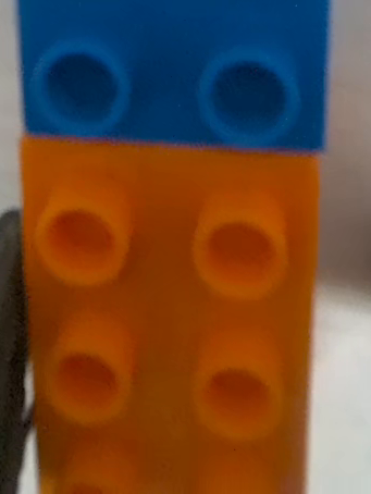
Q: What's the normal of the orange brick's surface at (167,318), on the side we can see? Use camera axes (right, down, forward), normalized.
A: (-0.10, 0.62, -0.77)
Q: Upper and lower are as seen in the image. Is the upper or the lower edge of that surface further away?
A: Lower
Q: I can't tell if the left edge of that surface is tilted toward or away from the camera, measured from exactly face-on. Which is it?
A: Away
